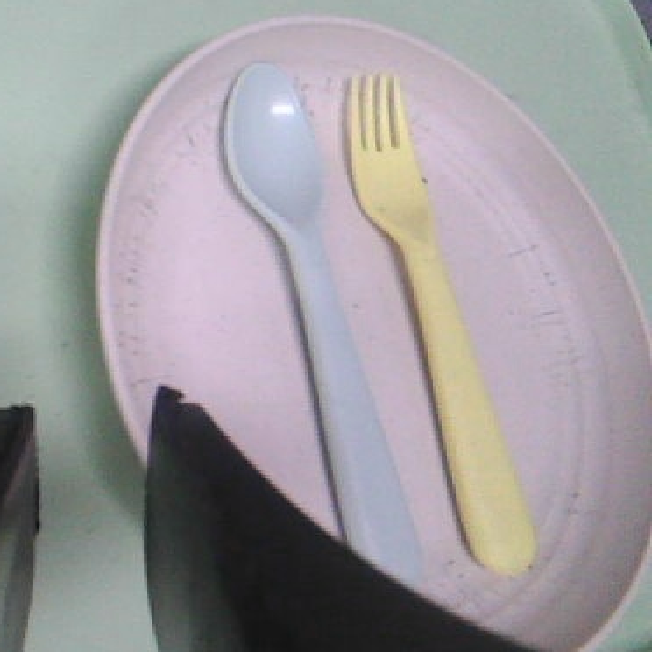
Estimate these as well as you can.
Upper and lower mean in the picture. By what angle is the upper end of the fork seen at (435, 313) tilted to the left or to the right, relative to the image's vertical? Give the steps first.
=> Ends: upper (362, 76); lower (515, 573)
Result: 17° left
